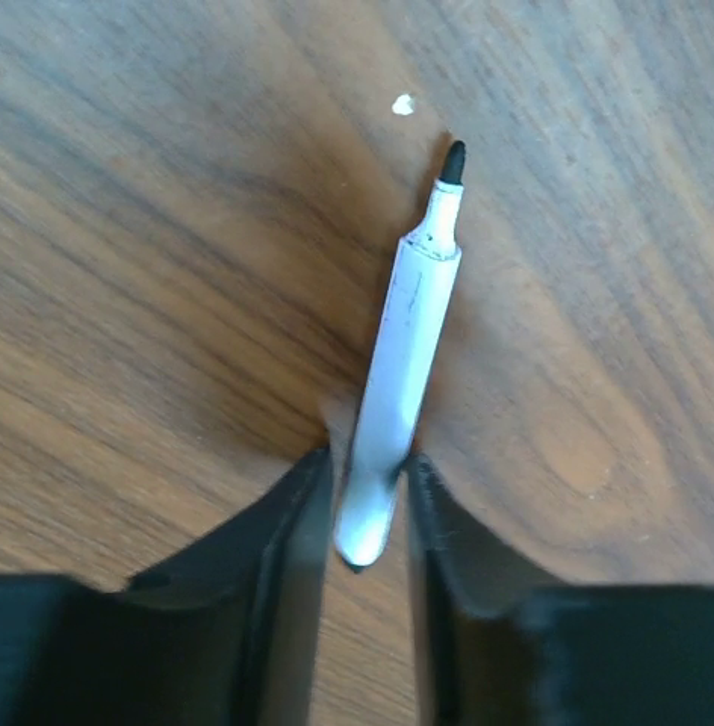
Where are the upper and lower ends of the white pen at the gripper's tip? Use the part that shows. (x=457, y=140) and (x=349, y=566)
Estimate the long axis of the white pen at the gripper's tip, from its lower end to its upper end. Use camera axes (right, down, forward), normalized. (0.18, -0.86, -0.47)
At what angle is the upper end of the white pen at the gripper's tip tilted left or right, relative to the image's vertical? 14° right
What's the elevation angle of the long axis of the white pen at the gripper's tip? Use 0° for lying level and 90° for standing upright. 3°
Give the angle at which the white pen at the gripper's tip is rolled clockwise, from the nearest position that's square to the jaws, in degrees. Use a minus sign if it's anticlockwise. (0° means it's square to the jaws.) 13
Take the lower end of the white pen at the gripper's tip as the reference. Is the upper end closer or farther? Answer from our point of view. closer
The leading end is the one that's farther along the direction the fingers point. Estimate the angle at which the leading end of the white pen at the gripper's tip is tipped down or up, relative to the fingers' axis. 70° up
